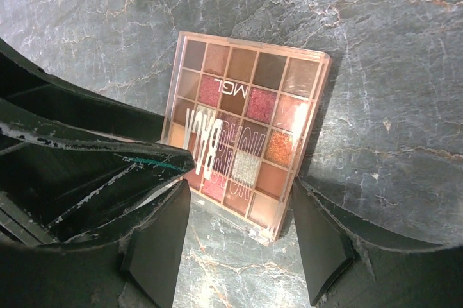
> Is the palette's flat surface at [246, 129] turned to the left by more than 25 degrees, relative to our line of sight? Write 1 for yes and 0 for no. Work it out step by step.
Normal (right, down, forward): [-0.61, 0.06, -0.79]
Result: 1
